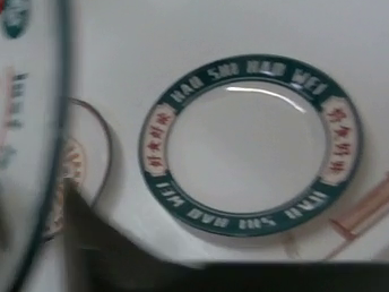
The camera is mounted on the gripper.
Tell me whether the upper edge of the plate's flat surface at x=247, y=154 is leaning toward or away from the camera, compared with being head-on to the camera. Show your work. Normal (right, down, forward): [-0.24, -0.45, -0.86]
Result: Away.
